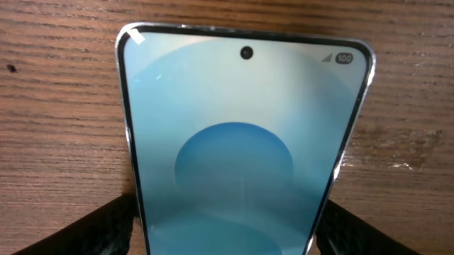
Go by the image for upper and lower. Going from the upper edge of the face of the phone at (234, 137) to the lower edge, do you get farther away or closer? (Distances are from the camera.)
farther away
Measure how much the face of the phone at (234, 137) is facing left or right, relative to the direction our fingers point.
0 degrees
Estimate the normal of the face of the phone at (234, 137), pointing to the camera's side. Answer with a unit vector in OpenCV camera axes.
[0.00, 0.43, -0.90]
